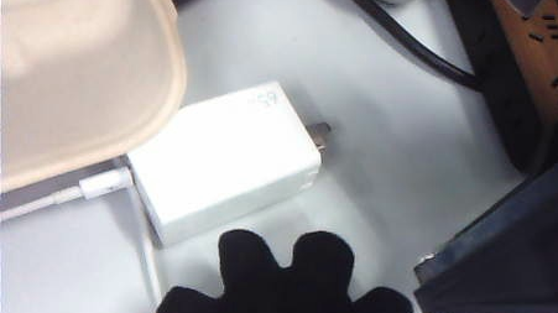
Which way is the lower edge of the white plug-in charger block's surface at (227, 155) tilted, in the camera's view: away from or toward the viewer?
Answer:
toward
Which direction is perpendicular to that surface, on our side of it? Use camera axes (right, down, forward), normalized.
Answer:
x=0.16, y=-0.44, z=-0.88
